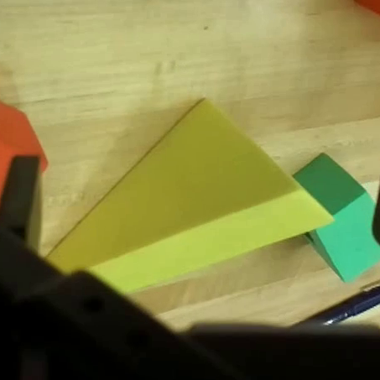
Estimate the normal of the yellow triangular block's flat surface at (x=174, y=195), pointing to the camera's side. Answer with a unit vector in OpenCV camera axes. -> [-0.54, -0.36, -0.76]
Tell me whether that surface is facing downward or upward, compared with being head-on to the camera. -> upward
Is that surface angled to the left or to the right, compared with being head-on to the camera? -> to the left
